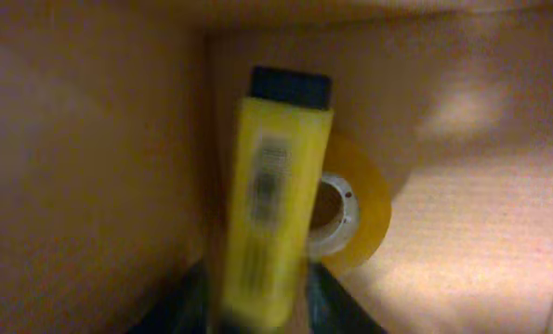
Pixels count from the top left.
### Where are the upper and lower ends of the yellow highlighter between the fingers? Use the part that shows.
(290, 71) and (255, 330)

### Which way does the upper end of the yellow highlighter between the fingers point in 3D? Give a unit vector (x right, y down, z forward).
x=0.13, y=-0.97, z=-0.22

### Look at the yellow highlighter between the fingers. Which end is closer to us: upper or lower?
upper

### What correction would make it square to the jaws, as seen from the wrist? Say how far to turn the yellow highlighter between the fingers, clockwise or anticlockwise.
turn it 7 degrees anticlockwise

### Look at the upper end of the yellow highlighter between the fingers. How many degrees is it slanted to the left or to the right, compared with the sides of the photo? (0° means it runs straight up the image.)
8 degrees right

